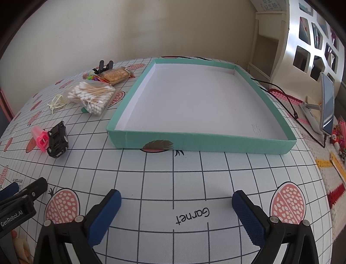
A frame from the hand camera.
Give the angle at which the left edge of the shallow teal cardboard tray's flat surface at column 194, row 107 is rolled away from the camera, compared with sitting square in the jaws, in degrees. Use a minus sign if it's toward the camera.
0
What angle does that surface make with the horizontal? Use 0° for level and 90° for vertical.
1 degree
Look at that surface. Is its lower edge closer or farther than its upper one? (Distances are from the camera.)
closer
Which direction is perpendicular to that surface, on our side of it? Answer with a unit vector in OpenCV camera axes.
x=-0.01, y=-0.70, z=-0.72
